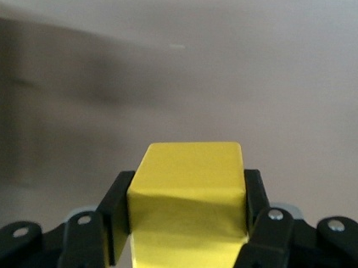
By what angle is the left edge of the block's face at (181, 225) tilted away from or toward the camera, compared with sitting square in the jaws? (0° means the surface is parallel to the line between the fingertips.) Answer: away by 5 degrees
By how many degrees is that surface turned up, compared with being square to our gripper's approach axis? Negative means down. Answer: -8
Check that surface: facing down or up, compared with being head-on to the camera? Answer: down
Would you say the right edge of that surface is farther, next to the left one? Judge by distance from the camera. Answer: no
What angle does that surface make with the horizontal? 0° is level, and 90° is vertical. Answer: 5 degrees
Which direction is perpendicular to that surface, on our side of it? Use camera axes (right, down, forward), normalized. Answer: [-0.16, 0.44, -0.88]
